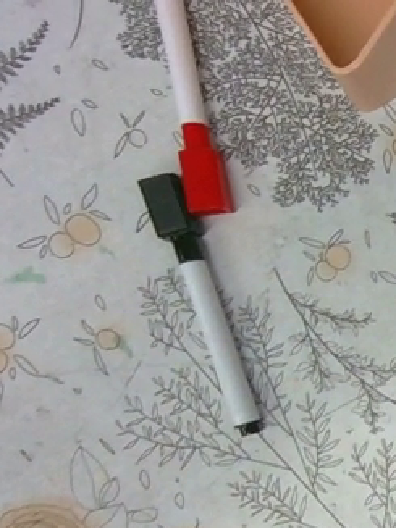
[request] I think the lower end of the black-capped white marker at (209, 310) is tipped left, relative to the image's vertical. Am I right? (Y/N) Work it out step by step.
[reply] Ends: lower (253, 434); upper (161, 175)
Result: N
